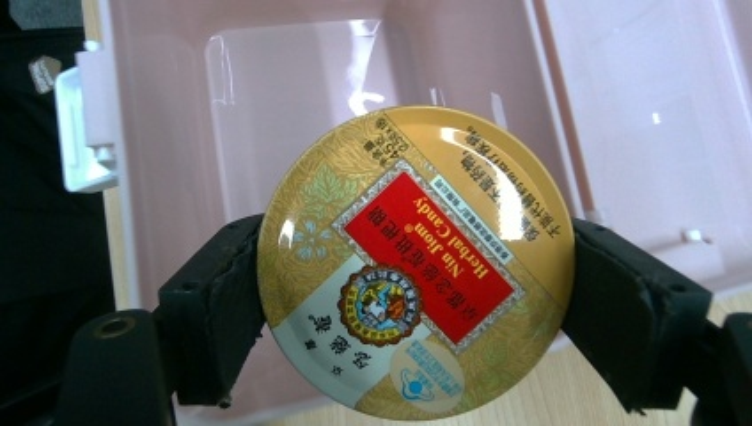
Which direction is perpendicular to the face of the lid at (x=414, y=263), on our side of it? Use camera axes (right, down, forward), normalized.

(0.04, 0.06, -1.00)

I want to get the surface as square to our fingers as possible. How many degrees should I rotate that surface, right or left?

turn it left by 2°

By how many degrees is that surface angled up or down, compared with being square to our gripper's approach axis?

up by 14°

